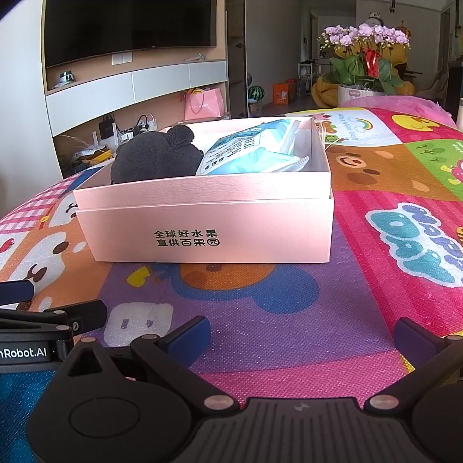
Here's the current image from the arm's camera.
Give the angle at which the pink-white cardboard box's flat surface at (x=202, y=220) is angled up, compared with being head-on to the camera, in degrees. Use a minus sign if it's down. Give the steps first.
Normal (right, down, forward): x=-0.23, y=0.52, z=-0.82
Result: -31
